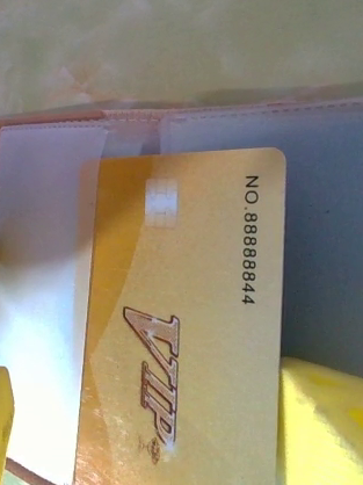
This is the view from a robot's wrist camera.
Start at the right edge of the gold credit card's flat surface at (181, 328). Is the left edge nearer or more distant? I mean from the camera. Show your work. Normal (right, down, forward): (-0.57, 0.01, -0.82)
Result: More distant
